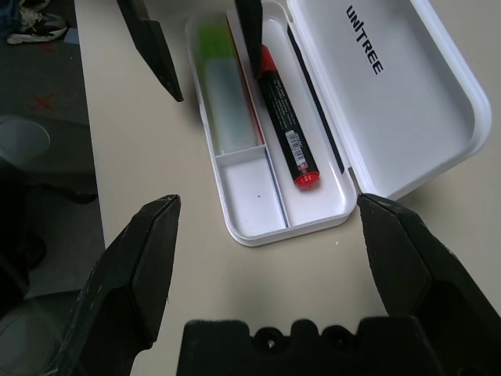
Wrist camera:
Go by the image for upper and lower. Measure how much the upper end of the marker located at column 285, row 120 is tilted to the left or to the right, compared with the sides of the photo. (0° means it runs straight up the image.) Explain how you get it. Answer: Ends: upper column 257, row 48; lower column 310, row 188
Result: left by 21 degrees
